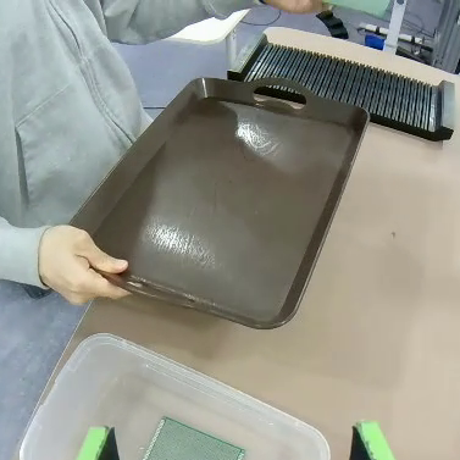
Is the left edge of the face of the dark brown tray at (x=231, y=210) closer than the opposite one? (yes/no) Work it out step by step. Normal (right, down, forward): x=-0.13, y=-0.61, z=-0.78
Result: No
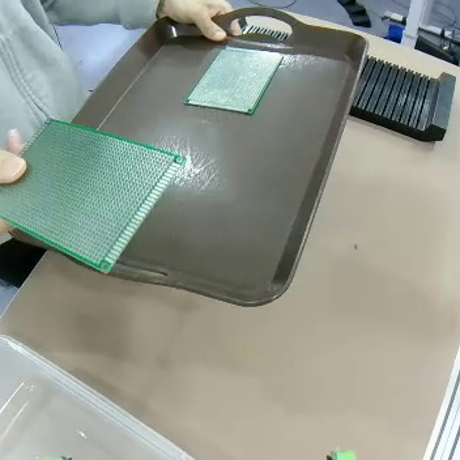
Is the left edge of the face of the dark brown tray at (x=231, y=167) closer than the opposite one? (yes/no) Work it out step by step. Normal (right, down, forward): x=-0.20, y=-0.56, z=-0.80
Result: No
